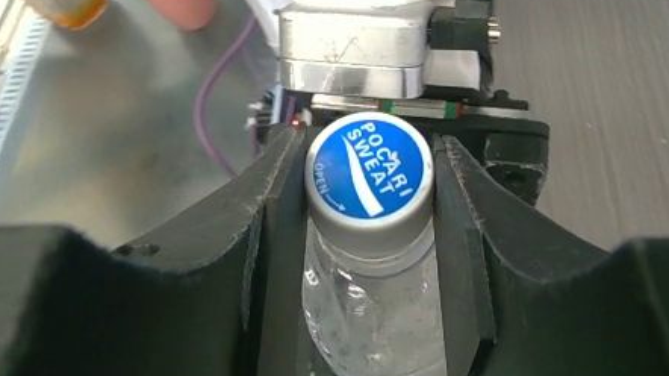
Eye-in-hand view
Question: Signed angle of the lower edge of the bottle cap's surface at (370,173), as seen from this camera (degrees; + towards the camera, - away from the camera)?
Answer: 23

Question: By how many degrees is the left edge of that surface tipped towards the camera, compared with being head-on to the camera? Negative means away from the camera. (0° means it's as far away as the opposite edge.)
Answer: -3

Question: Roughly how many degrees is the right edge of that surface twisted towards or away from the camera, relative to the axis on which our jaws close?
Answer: towards by 1°

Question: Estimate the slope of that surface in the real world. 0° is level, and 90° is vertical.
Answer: 7°

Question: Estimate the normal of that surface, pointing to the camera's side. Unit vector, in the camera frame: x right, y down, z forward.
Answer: (-0.09, -0.38, -0.92)

